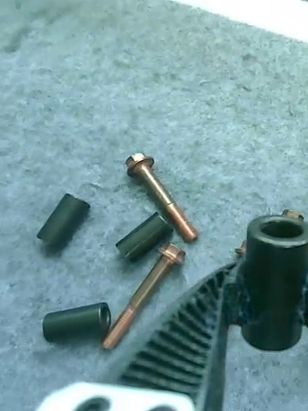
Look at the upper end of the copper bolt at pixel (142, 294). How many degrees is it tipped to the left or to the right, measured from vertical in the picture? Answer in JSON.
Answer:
{"direction": "right", "degrees": 35}
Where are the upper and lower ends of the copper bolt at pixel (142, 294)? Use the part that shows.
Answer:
(176, 246) and (105, 348)
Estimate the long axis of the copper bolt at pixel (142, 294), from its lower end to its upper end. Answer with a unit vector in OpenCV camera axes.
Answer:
x=0.56, y=-0.82, z=0.05
